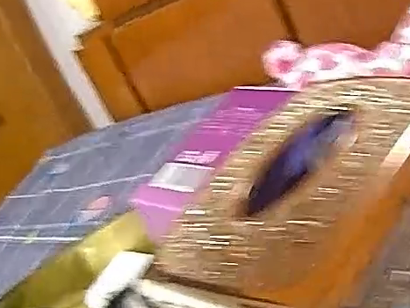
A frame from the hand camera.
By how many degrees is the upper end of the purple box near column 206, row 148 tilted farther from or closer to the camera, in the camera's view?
farther from the camera by 31°
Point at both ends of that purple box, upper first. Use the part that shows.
column 279, row 76 and column 139, row 224
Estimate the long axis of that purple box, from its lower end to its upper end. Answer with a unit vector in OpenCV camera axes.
[0.60, -0.63, 0.49]
